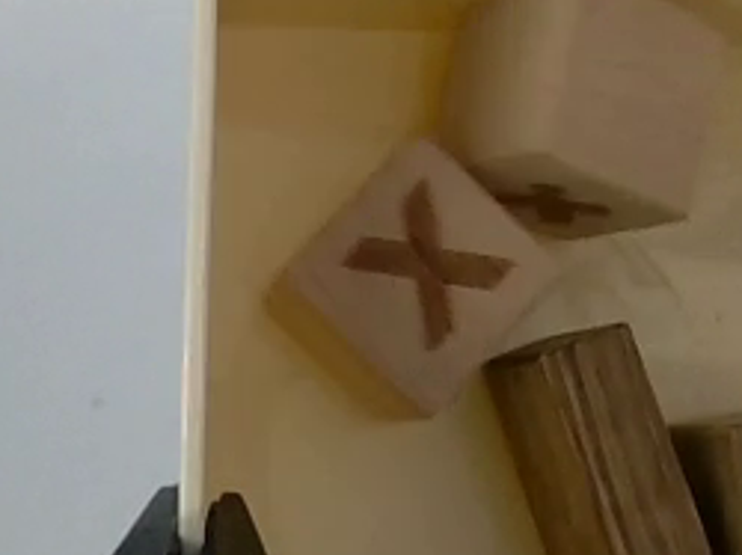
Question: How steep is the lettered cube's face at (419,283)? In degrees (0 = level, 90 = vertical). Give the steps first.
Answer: Normal (right, down, forward): [0.11, -0.12, -0.99]
Up: [-0.48, -0.18, -0.86]
Result: 36 degrees

